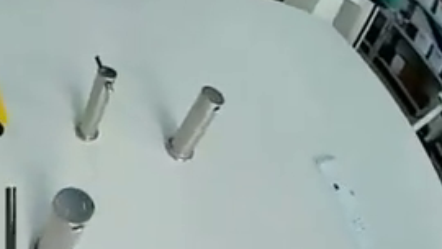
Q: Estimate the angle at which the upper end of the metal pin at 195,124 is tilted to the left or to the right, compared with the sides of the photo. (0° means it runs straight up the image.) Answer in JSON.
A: {"direction": "right", "degrees": 32}
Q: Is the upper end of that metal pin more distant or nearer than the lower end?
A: Nearer.
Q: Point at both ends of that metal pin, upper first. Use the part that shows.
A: 215,90 and 173,158
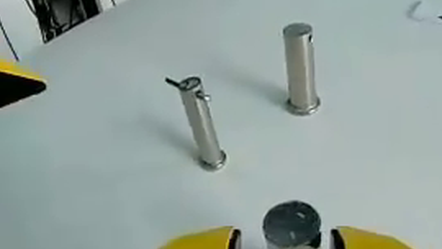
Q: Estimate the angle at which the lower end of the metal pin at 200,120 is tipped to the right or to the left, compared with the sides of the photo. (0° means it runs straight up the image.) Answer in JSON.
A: {"direction": "right", "degrees": 16}
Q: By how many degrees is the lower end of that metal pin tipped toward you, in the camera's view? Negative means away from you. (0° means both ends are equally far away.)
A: -38
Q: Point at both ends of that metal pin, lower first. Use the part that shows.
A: 215,169 and 187,72
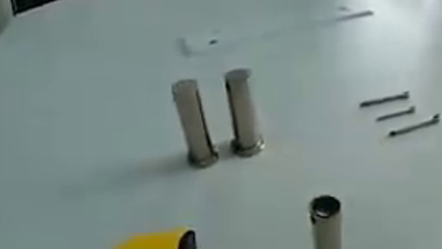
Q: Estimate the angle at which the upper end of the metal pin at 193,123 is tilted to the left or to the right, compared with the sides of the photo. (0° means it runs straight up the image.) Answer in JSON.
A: {"direction": "left", "degrees": 15}
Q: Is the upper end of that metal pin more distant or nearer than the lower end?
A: Nearer.
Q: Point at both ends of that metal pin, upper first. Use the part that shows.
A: 183,80 and 205,166
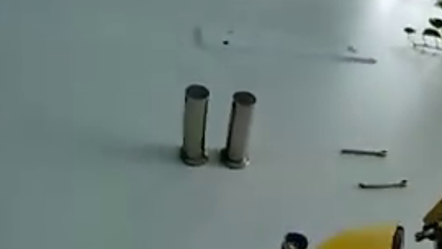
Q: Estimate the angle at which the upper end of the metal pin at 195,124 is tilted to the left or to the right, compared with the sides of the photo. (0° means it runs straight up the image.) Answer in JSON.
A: {"direction": "right", "degrees": 4}
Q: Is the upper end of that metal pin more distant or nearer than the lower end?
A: Nearer.
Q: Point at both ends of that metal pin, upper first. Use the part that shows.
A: 198,84 and 193,164
